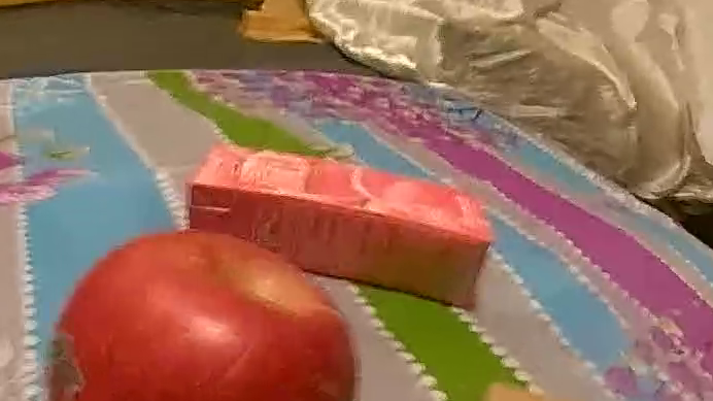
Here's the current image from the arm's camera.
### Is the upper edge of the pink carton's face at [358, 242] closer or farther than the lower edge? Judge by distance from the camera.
closer

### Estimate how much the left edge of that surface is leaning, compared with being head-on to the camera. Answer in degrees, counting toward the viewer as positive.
1

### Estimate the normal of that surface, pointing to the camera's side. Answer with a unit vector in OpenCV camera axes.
[0.02, 0.11, -0.99]

